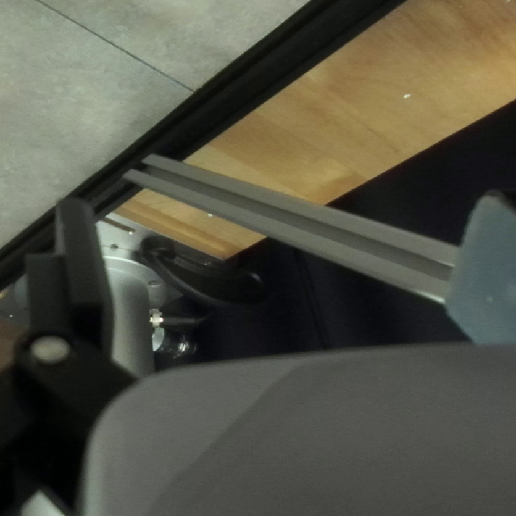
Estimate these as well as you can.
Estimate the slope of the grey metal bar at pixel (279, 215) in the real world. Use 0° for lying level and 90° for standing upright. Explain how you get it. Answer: Ends: right (454, 277); left (130, 162)
Axis, left to right (right, down, forward): [0.70, 0.32, -0.64]
Up: [0.12, 0.85, -0.50]
Result: 43 deg
